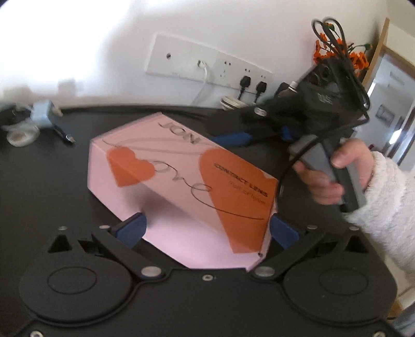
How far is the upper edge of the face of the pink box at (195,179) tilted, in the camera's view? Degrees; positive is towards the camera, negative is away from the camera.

-47

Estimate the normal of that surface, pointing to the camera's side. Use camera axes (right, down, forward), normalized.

[0.33, -0.74, -0.59]

